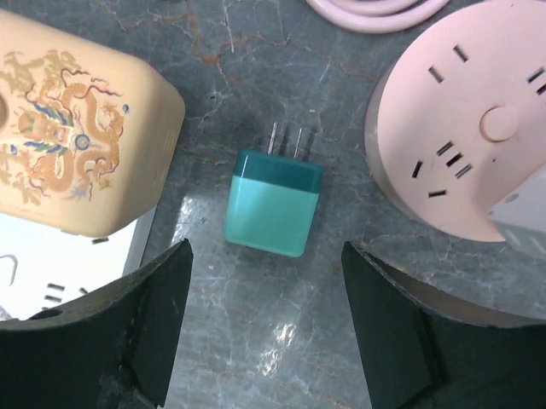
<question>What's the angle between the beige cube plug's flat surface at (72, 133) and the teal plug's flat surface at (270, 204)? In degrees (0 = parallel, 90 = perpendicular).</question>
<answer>11 degrees</answer>
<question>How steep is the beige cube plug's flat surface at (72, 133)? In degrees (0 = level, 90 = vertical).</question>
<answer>13 degrees</answer>
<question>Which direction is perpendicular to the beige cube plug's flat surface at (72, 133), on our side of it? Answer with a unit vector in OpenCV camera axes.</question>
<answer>x=0.12, y=0.15, z=-0.98</answer>
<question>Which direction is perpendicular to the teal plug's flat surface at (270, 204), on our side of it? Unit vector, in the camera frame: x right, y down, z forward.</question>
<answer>x=-0.06, y=0.13, z=-0.99</answer>
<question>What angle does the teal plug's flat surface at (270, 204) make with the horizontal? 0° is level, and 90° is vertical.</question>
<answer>2 degrees</answer>
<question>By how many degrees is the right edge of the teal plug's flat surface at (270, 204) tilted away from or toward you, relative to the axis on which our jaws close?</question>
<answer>toward me by 4 degrees</answer>
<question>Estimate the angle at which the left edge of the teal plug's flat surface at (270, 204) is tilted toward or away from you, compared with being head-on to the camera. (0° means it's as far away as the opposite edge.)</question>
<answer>away from me by 4 degrees</answer>
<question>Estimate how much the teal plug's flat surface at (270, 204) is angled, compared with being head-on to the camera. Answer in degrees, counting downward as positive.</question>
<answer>7</answer>
